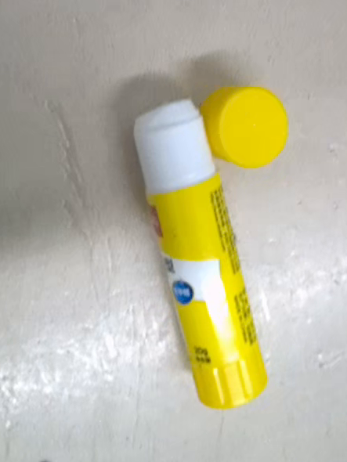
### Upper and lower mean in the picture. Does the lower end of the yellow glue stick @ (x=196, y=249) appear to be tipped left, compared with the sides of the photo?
Nope

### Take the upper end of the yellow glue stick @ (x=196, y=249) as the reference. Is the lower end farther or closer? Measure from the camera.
Farther

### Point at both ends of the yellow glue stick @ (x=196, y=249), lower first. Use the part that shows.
(x=239, y=405) and (x=157, y=107)

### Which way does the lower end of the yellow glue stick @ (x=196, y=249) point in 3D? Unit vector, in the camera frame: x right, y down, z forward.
(0.28, 0.92, 0.26)

